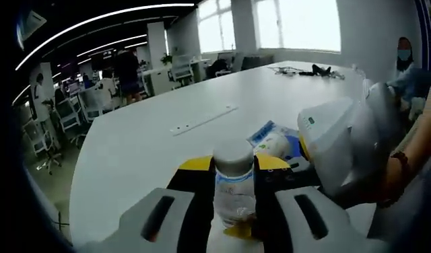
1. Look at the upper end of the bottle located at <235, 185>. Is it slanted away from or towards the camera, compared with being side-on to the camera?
Towards.
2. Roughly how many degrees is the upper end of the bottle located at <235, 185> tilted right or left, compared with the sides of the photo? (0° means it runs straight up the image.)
3° left.
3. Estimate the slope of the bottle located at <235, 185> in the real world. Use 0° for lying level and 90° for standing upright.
72°.
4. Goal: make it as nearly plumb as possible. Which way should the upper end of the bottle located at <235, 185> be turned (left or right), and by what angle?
Turn it 5° left.
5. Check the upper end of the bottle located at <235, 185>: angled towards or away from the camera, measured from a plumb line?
Away.
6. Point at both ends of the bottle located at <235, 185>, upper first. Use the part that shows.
<232, 142> and <237, 226>
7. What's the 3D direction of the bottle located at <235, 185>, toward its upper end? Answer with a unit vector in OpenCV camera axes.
[-0.06, -0.97, -0.23]
